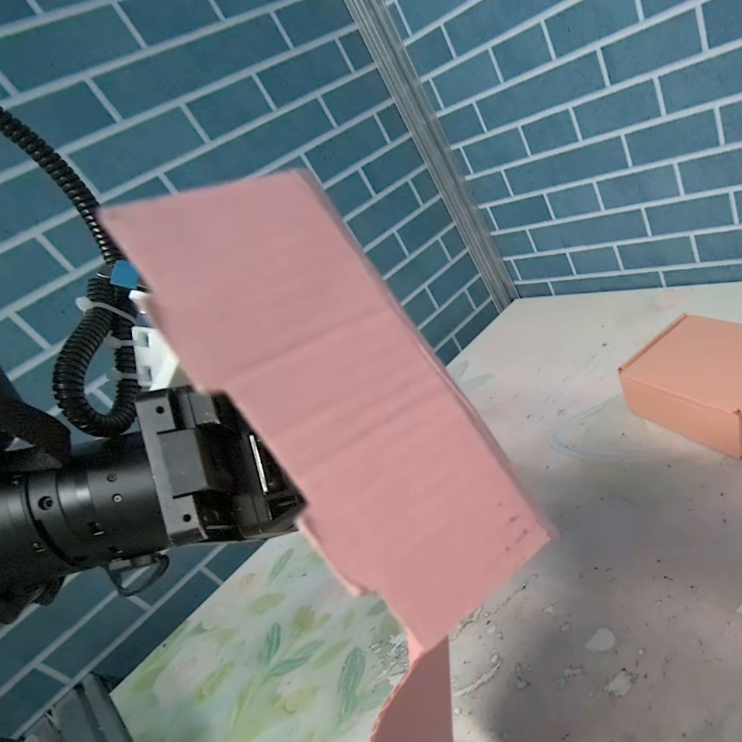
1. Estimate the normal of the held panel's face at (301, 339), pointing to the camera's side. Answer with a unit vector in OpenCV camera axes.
[0.20, -0.39, -0.90]
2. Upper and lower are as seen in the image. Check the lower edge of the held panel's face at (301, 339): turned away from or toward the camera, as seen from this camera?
toward
